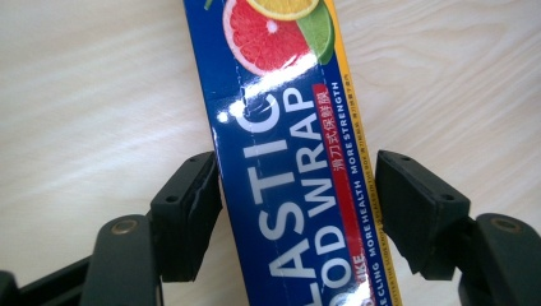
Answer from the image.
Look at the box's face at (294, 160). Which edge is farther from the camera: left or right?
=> The right edge.
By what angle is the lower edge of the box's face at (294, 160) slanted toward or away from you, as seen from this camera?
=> Toward me by 3 degrees.
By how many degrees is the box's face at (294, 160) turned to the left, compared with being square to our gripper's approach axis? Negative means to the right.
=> -7
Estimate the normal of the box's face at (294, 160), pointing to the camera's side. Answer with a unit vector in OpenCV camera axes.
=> (0.11, -0.08, -0.99)
